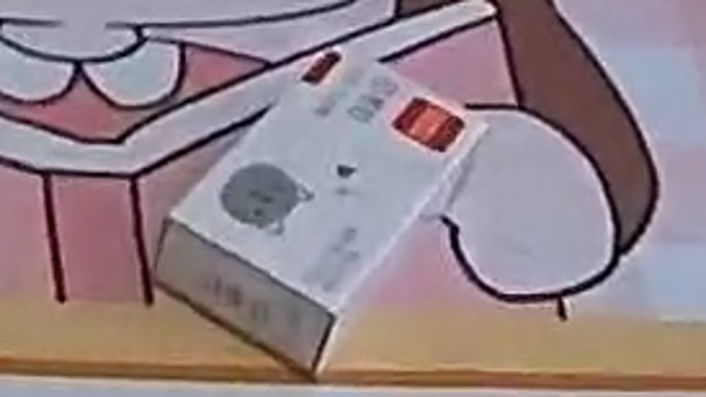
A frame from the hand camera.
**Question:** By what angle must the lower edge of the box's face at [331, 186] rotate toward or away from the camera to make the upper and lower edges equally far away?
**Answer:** Turn it 44 deg away from the camera.

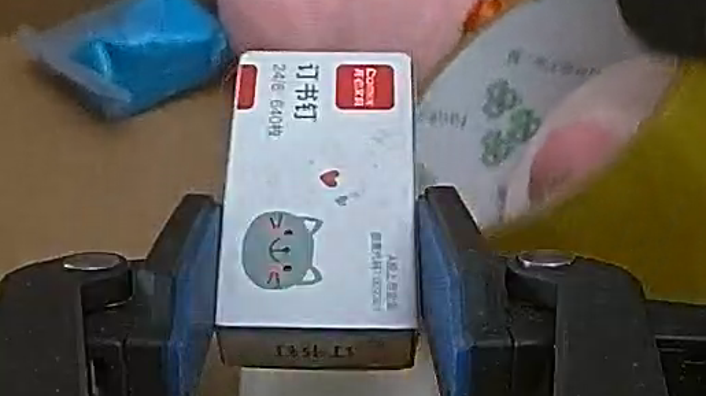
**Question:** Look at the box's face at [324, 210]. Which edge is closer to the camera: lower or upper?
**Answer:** Lower.

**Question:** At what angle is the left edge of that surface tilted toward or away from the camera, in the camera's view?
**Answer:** 3 deg away.

